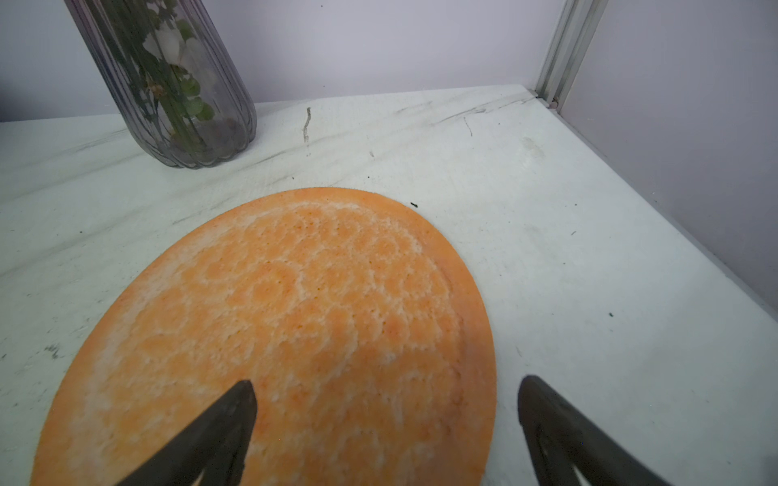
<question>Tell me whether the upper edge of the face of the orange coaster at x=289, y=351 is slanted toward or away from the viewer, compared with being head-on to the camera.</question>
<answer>Away from the viewer</answer>
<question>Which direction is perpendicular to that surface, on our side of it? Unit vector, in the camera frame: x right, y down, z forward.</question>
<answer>(0.03, -0.65, -0.76)</answer>
